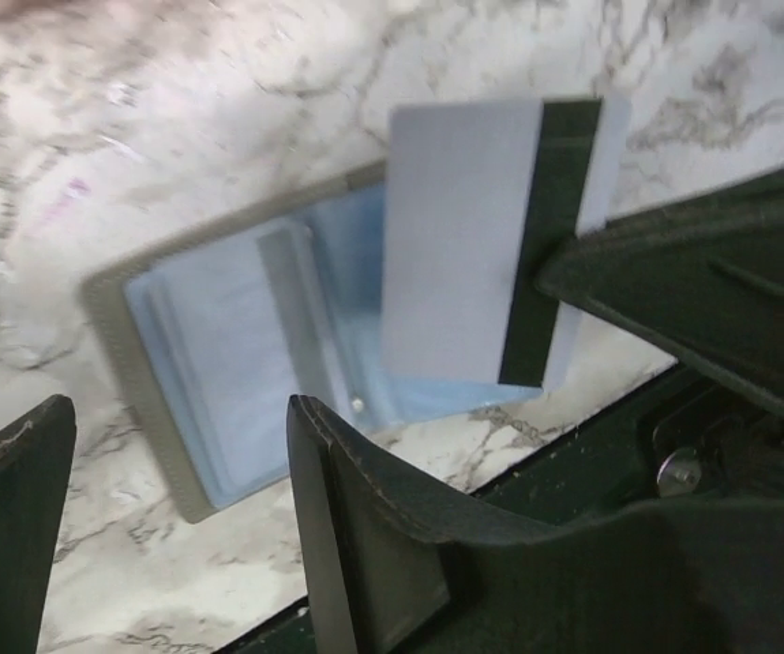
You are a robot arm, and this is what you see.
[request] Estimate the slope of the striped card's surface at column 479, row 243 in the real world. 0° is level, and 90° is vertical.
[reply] 34°
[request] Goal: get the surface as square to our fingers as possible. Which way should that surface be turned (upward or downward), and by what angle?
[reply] turn it downward by 19°
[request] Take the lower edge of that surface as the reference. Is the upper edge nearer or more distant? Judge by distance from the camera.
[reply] nearer
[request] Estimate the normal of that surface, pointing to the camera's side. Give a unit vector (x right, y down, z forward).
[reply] x=0.03, y=0.49, z=-0.87
